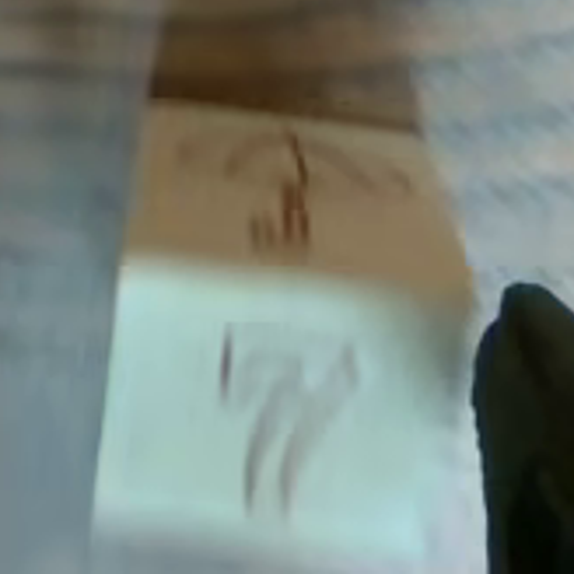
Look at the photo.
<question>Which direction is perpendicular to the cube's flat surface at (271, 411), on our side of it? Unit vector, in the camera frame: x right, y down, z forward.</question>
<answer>x=0.06, y=0.35, z=-0.94</answer>
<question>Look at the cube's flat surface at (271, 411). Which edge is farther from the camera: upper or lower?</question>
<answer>the lower edge</answer>
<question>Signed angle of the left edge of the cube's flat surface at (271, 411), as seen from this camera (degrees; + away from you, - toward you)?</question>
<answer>-3</answer>
